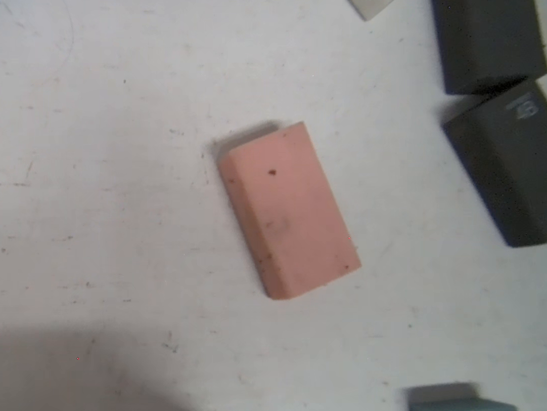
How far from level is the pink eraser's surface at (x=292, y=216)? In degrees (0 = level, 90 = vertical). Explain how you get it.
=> Normal (right, down, forward): (0.51, -0.21, -0.84)
Up: (0.52, -0.23, -0.82)
Result: 1°
